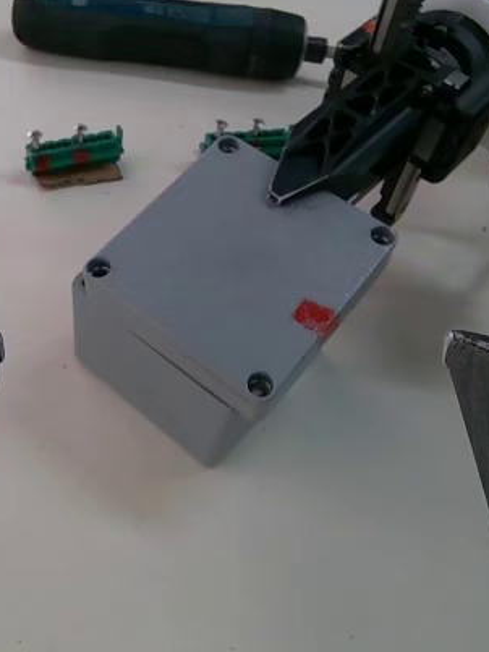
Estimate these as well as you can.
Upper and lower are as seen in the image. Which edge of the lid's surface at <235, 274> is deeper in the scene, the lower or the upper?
the upper edge
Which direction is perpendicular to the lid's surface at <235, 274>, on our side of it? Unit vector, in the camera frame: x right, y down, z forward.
x=0.13, y=-0.52, z=-0.84
